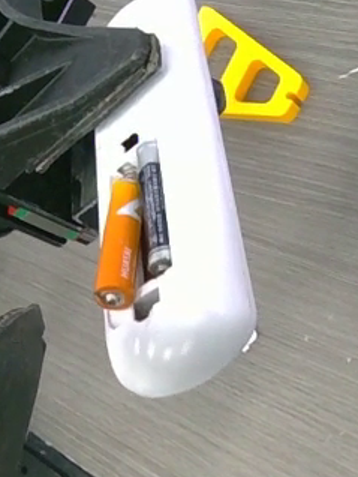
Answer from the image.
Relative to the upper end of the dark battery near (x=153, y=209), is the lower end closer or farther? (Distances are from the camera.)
closer
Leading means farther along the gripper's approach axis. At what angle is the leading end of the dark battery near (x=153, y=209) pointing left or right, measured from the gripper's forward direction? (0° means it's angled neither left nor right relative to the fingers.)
left by 8°
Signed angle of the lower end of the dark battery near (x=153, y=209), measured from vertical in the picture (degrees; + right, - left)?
6
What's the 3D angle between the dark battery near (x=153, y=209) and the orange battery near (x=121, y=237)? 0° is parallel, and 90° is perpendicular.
8°
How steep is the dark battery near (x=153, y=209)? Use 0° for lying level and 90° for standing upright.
12°
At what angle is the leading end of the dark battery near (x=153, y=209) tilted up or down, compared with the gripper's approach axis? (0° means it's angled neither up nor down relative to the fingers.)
up by 8°
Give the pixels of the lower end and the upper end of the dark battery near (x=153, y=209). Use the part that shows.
(x=161, y=276) and (x=146, y=141)
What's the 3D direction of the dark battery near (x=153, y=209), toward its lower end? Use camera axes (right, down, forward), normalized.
(0.11, 0.83, -0.55)
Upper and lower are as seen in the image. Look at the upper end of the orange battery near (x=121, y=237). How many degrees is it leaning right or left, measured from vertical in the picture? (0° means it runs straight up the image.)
right by 6°
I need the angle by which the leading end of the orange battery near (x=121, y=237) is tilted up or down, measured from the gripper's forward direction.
up by 5°
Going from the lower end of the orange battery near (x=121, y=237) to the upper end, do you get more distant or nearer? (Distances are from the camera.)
more distant
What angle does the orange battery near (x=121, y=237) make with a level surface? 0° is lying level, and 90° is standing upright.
19°
